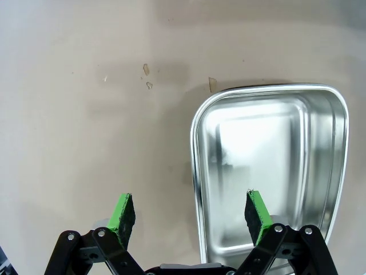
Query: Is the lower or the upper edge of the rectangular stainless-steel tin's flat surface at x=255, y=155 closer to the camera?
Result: Upper
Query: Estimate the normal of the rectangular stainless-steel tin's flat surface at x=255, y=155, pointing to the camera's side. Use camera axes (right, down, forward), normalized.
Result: [-0.01, 0.21, -0.98]
